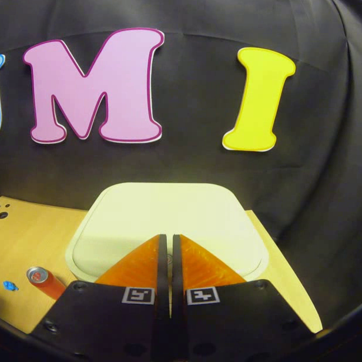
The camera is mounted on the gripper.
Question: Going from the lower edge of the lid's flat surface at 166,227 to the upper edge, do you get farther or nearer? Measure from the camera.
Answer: Farther.

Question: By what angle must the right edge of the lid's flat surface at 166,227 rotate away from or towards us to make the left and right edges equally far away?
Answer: Turn it 3° towards us.

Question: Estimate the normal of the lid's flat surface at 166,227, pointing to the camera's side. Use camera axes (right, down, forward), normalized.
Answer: x=0.07, y=-0.89, z=-0.45

